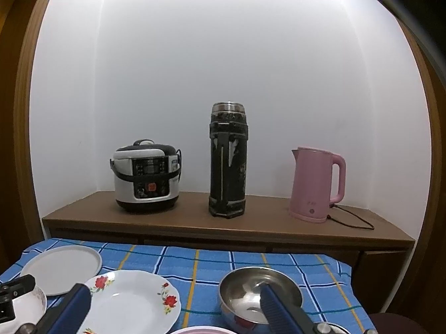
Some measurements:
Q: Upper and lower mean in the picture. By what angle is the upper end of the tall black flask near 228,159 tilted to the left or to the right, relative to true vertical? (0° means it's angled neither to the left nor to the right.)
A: 2° left.
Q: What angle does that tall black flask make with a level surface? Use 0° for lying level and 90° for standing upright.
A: 88°.
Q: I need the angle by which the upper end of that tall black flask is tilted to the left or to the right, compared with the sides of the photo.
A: 0°.
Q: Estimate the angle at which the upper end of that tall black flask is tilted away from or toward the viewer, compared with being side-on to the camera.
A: 2° toward.
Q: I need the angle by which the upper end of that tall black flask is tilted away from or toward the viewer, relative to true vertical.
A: 1° away.
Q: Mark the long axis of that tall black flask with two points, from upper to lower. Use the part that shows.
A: 227,101 and 226,217
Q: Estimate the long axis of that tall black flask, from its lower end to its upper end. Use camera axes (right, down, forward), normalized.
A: [0.03, -1.00, -0.07]
